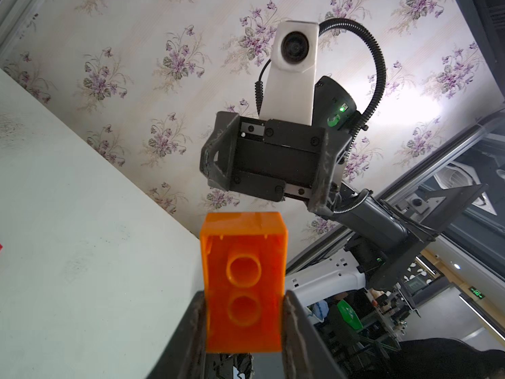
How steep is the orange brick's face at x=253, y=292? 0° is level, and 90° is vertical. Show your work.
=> Normal (right, down, forward): (0.02, 0.20, -0.98)
Up: (0.74, -0.63, -0.23)
Result: 84 degrees.
